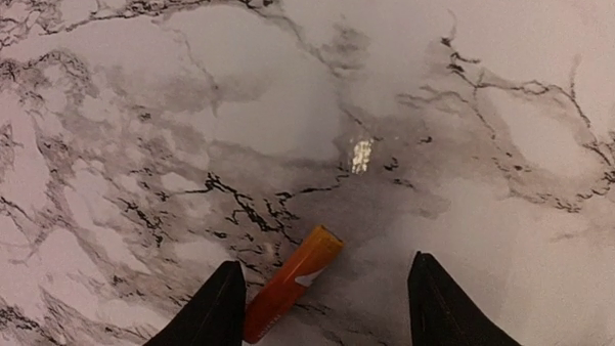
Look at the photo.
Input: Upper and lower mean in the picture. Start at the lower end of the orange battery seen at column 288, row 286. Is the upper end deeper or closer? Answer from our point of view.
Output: closer
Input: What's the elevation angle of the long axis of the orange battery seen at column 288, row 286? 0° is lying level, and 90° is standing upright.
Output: 6 degrees
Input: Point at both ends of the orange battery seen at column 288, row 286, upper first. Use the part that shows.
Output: column 331, row 234 and column 242, row 337
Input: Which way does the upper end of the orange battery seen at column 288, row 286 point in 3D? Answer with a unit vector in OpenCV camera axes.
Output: x=0.60, y=-0.79, z=-0.13
